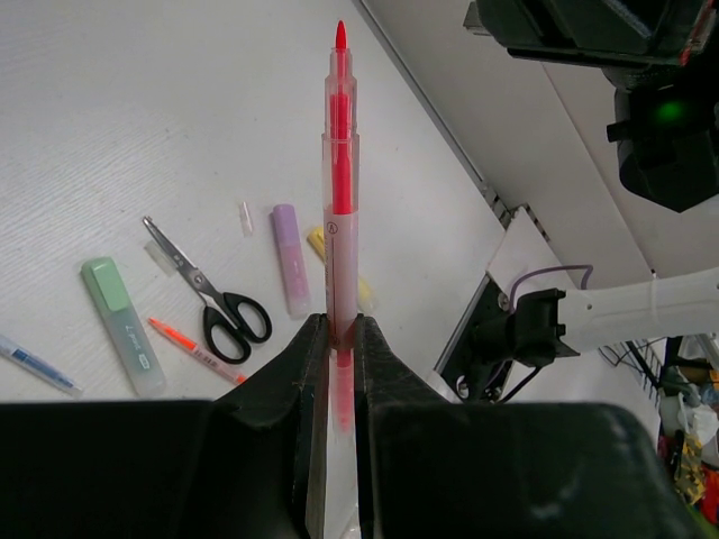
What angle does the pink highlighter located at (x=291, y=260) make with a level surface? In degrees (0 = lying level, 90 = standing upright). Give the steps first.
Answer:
Ends: lower (x=300, y=316); upper (x=282, y=204)
Axis, upper to lower (right, down, forward): x=0.17, y=0.99, z=-0.04
Up: x=0.61, y=-0.24, z=-0.76
Result: 6 degrees
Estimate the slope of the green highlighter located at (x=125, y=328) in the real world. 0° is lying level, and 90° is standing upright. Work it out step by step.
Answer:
Ends: upper (x=94, y=258); lower (x=155, y=396)
Axis, lower to upper (right, down, forward): x=-0.35, y=-0.93, z=-0.09
Up: x=0.61, y=-0.24, z=-0.76
Result: 4 degrees
